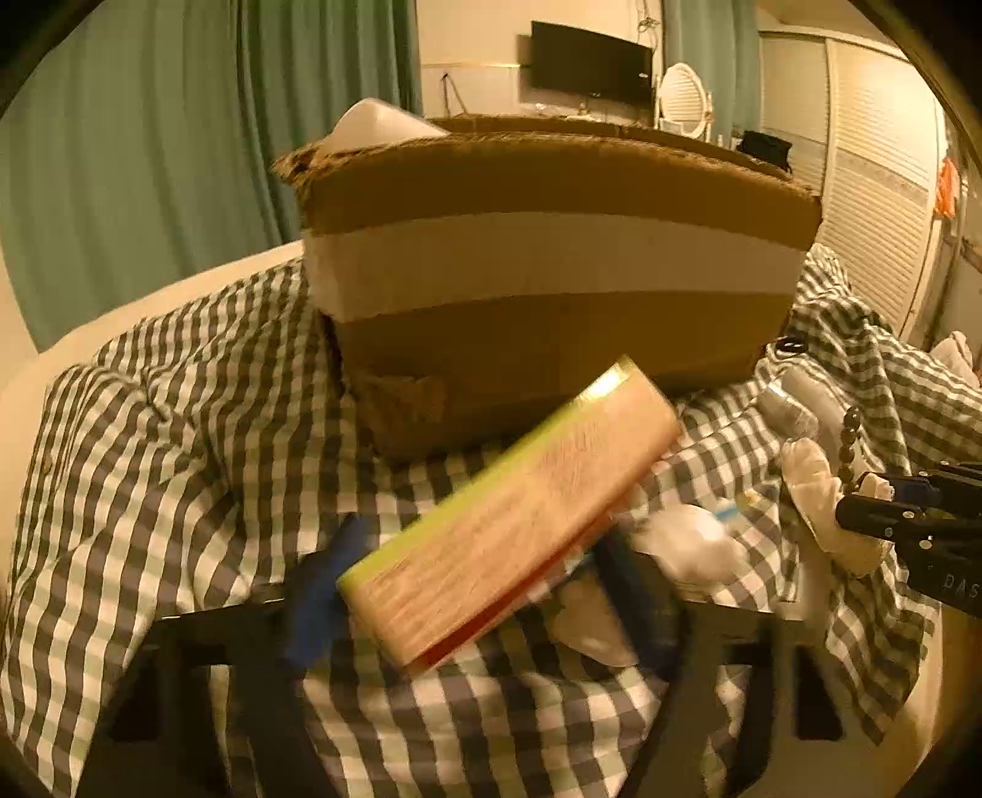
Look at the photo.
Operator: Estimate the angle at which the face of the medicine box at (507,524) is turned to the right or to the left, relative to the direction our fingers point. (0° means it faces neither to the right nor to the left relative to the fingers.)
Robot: Right by 7°.
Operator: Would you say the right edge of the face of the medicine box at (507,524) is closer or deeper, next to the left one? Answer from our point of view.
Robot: Deeper.
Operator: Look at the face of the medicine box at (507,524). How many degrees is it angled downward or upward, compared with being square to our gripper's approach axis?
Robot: Up by 33°.
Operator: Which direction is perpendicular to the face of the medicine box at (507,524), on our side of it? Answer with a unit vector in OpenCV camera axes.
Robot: [0.15, -0.36, -0.92]
